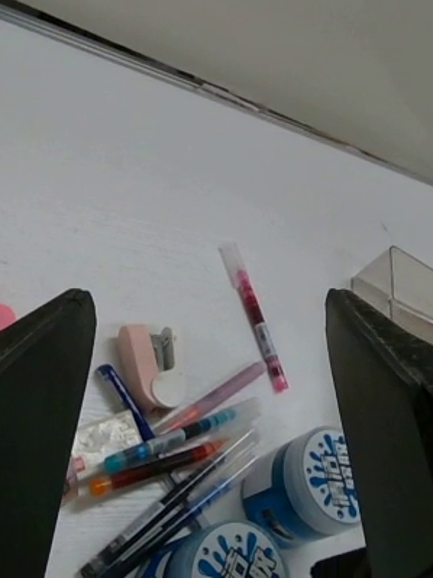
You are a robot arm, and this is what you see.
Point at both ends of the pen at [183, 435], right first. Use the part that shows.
[258, 402] and [104, 468]
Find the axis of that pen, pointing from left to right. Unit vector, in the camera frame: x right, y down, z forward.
x=0.65, y=-0.10, z=0.76
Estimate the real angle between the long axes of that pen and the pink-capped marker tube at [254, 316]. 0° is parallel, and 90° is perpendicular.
78°
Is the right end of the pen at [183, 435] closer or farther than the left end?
Farther
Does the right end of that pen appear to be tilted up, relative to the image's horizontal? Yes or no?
Yes
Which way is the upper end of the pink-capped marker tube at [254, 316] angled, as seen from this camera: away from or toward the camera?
Away
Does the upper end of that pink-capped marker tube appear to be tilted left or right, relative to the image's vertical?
Left
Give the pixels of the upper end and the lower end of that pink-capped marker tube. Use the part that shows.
[226, 244] and [283, 390]
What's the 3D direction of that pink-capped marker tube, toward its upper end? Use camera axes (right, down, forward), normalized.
x=-0.31, y=-0.85, z=0.42
